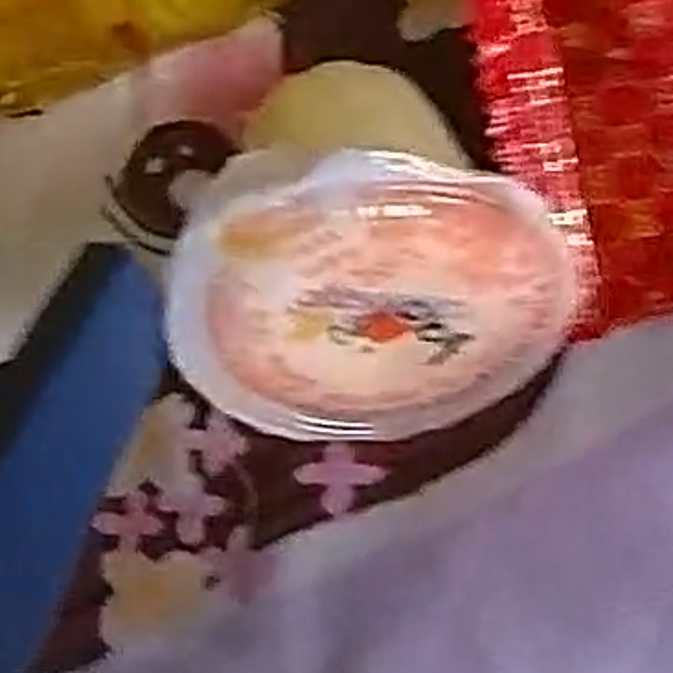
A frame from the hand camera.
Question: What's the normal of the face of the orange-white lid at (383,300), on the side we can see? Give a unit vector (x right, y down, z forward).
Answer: x=0.06, y=0.73, z=-0.68

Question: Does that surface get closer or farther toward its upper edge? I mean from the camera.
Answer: closer

